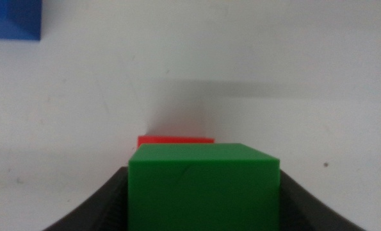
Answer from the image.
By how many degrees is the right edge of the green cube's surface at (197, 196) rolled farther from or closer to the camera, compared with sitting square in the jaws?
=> farther from the camera by 3°
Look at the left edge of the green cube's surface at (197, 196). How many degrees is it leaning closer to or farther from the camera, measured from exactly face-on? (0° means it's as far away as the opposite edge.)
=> closer to the camera by 6°
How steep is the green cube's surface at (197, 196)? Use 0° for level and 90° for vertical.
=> 3°
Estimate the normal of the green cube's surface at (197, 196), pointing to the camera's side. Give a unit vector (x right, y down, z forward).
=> x=0.08, y=0.02, z=-1.00
